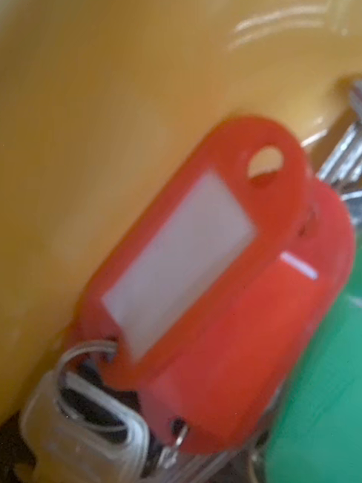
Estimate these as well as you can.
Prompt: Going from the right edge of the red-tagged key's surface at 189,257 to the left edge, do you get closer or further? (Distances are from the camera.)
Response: Further.

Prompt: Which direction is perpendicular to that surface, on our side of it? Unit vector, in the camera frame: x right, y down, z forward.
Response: x=-0.50, y=-0.12, z=-0.86

